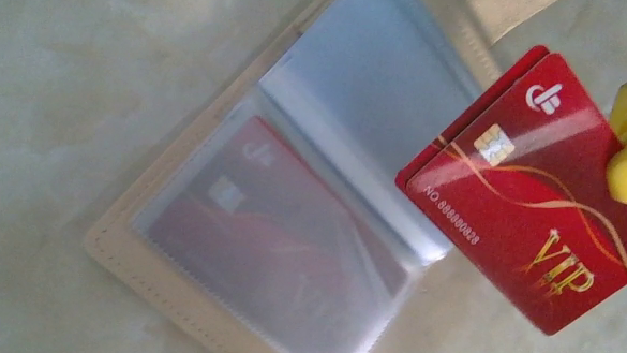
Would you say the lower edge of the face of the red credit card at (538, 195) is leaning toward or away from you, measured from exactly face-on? away
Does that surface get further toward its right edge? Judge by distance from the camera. yes
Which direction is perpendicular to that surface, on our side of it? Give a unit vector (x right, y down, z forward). x=0.07, y=0.26, z=-0.96
